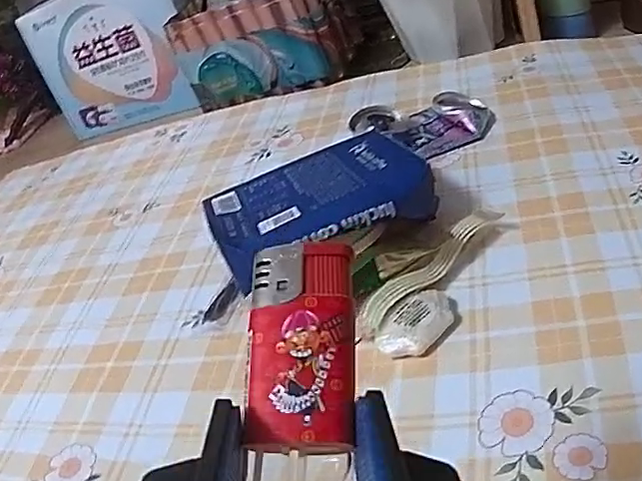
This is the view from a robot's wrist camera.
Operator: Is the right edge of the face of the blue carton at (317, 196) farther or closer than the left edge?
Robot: closer
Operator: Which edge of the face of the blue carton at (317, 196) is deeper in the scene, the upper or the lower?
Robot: the upper edge
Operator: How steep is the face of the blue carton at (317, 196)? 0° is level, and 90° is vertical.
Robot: 8°
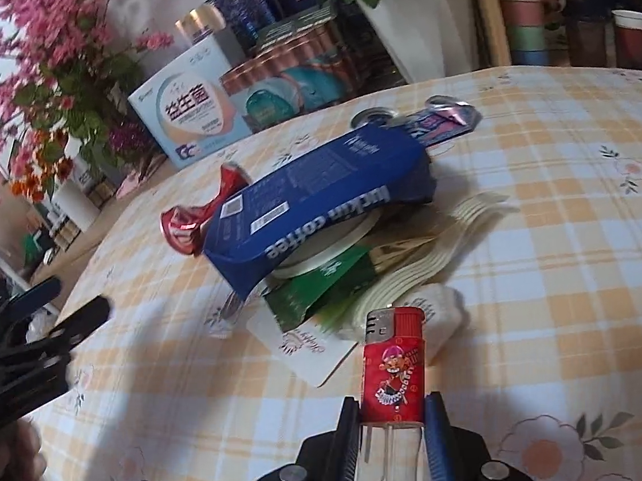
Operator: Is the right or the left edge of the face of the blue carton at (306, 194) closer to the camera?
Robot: the right edge
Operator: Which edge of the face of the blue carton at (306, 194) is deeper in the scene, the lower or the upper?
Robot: the upper edge
